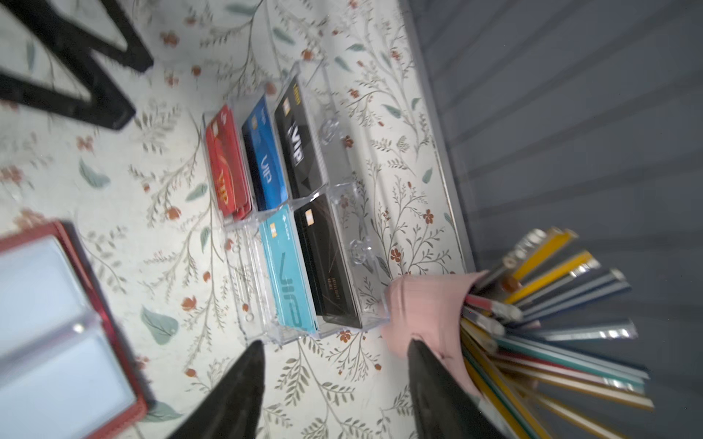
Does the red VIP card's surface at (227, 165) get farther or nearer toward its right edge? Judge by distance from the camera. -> nearer
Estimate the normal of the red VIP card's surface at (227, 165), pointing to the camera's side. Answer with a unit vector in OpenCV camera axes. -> x=-0.59, y=0.09, z=-0.80
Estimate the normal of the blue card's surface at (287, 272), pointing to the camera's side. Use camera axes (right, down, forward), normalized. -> x=-0.70, y=0.13, z=-0.70
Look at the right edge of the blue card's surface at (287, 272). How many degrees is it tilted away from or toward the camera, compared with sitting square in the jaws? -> 48 deg toward
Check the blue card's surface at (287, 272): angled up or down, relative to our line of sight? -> down
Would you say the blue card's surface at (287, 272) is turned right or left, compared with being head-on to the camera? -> left
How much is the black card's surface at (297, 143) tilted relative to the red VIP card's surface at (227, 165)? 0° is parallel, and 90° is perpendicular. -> 15 deg
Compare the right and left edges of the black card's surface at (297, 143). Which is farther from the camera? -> left
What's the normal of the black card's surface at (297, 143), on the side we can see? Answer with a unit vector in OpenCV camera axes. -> x=-0.77, y=0.15, z=-0.63
